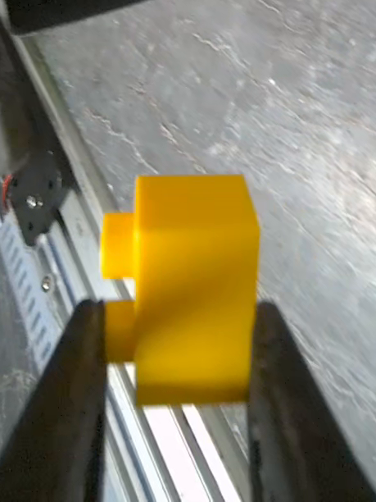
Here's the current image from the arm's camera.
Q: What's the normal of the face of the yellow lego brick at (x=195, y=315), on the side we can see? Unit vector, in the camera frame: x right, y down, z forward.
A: [0.01, 0.50, -0.87]
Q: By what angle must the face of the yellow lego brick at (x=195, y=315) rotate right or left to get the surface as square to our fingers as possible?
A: Turn it 1 degree left
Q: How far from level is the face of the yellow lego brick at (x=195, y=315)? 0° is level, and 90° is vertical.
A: 52 degrees
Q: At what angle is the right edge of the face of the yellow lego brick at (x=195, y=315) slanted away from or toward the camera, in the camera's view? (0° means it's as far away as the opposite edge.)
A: 2 degrees away from the camera
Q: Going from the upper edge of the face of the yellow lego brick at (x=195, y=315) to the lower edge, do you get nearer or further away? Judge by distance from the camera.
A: Further away
